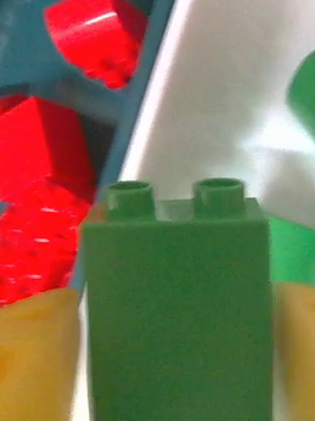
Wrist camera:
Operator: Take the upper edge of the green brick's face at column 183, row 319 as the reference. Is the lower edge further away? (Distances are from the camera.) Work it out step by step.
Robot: Normal (right, down, forward): x=-0.04, y=0.14, z=-0.99
Result: Yes.
